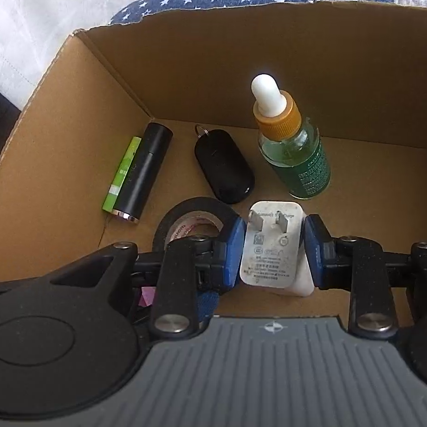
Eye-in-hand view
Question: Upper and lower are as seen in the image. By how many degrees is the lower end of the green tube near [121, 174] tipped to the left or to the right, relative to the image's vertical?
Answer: left by 23 deg

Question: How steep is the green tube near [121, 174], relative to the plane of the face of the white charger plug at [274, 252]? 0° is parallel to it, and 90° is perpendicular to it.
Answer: 4 deg

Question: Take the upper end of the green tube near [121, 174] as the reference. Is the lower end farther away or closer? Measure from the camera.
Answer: closer

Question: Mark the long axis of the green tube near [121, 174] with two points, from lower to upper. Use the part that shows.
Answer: [105, 212] and [137, 136]

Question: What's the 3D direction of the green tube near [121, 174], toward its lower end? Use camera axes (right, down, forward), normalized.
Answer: (-0.33, 0.93, -0.14)

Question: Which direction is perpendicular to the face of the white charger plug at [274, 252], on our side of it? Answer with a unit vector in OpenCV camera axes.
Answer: (-0.39, -0.34, -0.86)

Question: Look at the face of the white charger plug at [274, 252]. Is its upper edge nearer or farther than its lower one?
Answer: farther

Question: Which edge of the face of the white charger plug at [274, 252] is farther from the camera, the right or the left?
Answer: left

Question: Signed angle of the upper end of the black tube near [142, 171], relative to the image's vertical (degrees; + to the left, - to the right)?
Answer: -22

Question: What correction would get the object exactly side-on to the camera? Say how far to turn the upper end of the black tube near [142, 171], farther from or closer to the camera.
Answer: turn it closer to the camera by 11 deg

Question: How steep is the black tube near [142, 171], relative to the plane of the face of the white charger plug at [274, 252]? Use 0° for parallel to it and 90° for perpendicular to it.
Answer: 4 deg

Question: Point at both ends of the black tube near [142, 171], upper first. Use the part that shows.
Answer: [161, 124] and [124, 218]

